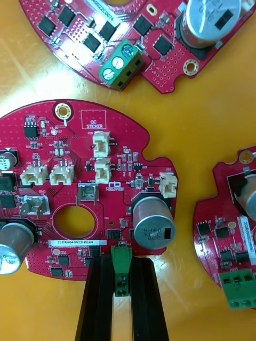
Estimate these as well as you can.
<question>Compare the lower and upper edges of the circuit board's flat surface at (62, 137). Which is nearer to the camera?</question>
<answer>the upper edge</answer>
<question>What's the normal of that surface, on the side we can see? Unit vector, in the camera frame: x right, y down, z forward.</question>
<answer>x=0.03, y=0.34, z=-0.94</answer>
